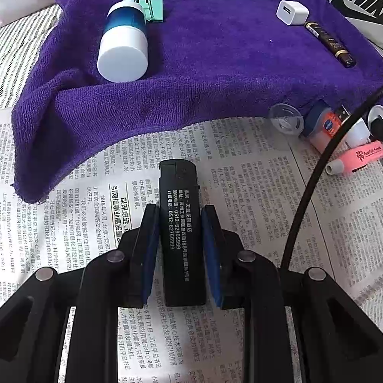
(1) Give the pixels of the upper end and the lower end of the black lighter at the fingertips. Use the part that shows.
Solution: x=176, y=159 and x=187, y=305
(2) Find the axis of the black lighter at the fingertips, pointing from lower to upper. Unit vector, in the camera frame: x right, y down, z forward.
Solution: [-0.10, -0.94, 0.32]
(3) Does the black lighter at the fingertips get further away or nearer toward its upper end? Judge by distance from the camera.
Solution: further away
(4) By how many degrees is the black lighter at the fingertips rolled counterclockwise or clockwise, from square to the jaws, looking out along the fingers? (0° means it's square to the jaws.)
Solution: 6° CCW
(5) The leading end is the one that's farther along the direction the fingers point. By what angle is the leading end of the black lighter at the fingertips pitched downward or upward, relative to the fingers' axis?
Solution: 46° up
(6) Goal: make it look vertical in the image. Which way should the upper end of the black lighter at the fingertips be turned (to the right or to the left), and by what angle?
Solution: turn it 5° right
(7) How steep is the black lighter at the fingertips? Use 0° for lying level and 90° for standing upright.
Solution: 0°
